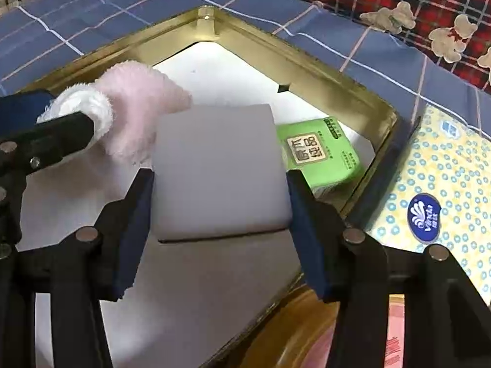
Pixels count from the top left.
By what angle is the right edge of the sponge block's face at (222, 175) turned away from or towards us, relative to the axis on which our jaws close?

towards us by 7 degrees

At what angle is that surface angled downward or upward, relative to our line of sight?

upward by 26 degrees

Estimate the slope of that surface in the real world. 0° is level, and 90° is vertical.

12 degrees

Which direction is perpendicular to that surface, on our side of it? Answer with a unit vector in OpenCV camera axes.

[-0.04, -0.40, -0.91]

